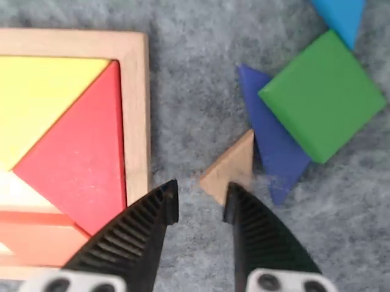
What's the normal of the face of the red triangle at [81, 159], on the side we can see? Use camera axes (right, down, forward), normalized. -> x=-0.06, y=0.36, z=-0.93
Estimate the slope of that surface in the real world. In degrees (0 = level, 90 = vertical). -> 1°
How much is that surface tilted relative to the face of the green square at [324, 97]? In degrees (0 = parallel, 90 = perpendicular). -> 13°
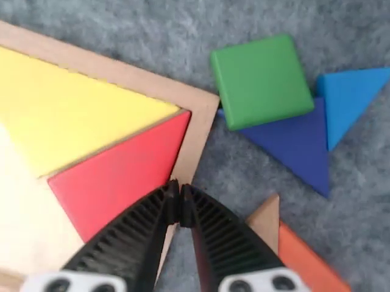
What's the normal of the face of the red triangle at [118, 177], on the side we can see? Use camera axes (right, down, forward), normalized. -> x=0.06, y=0.14, z=-0.99
